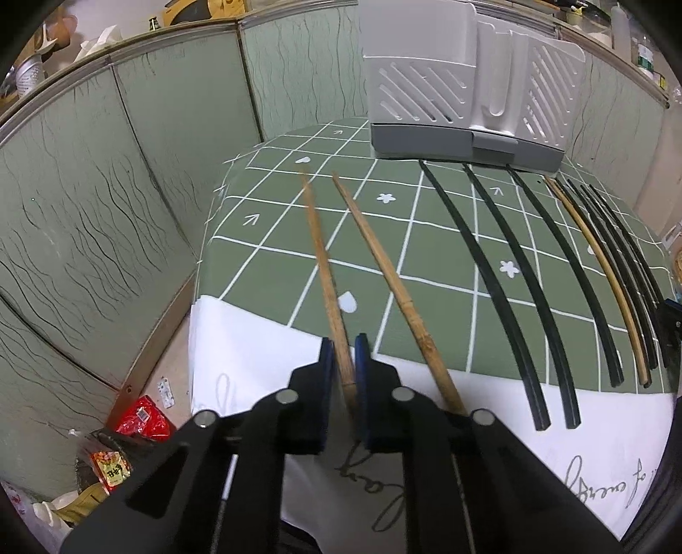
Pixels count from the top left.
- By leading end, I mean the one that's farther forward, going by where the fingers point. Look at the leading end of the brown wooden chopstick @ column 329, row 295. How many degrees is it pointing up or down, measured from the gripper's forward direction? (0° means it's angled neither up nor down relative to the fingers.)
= Up by 35°
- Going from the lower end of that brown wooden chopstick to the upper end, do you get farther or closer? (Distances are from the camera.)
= Farther
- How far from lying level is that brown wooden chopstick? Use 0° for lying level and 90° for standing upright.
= 1°
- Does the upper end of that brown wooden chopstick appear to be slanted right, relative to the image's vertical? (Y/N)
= N
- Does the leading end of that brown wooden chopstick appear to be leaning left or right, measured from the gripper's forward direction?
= Left
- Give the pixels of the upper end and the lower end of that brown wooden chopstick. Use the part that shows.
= column 304, row 173 and column 357, row 416
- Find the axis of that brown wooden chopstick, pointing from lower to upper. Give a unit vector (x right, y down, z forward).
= (-0.20, -0.74, 0.65)
